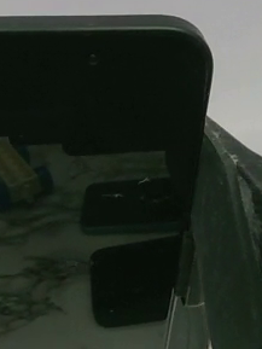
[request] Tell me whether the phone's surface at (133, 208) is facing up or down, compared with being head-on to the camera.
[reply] Down.
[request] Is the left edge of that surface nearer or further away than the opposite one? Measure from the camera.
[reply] Nearer.
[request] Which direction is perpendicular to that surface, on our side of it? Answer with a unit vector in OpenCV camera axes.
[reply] (0.11, 0.66, -0.75)
